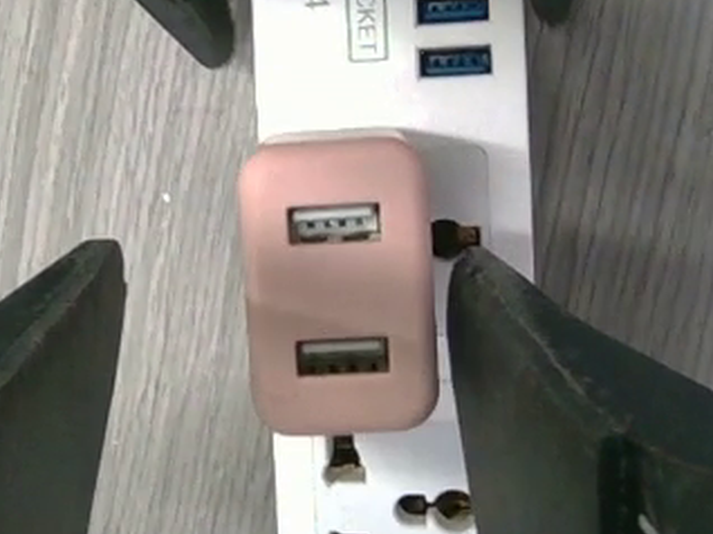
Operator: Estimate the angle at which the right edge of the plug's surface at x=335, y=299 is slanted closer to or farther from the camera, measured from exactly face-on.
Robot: Closer to the camera by 2°
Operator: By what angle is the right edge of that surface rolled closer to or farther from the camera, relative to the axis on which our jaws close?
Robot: Closer to the camera by 5°
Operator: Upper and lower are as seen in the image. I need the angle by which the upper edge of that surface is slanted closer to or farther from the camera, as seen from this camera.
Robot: Closer to the camera by 12°
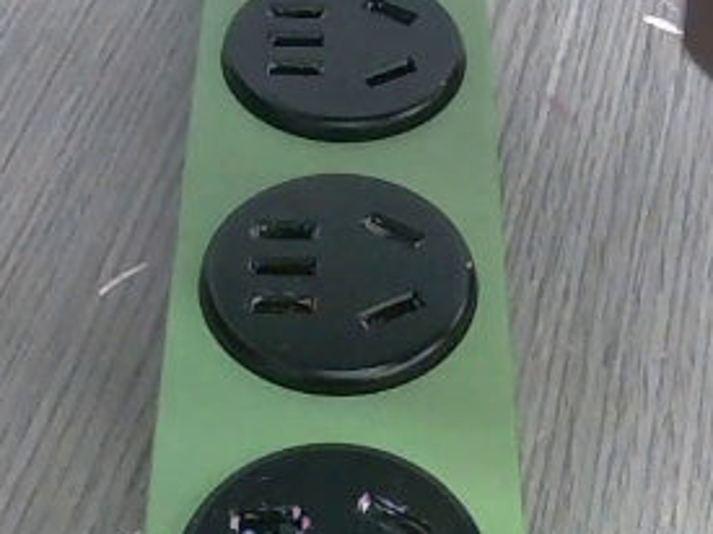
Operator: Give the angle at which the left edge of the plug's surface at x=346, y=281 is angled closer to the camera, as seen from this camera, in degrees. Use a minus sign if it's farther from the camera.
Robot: 3
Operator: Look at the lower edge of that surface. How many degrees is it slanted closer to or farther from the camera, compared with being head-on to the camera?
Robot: Closer to the camera by 42°
